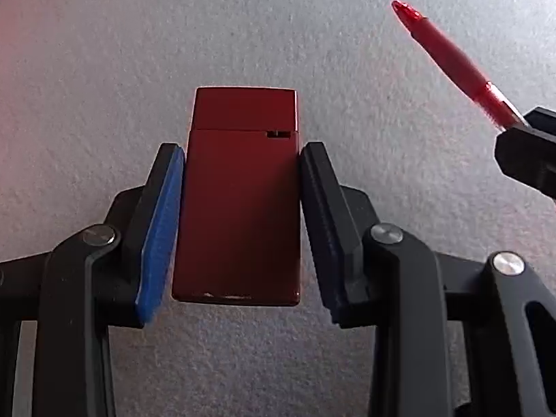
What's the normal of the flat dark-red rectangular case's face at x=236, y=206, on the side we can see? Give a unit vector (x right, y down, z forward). [0.07, -0.27, -0.96]
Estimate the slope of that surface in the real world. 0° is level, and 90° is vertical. 6 degrees
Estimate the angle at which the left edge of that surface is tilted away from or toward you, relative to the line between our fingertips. 1 degree away
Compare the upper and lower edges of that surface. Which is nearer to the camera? lower
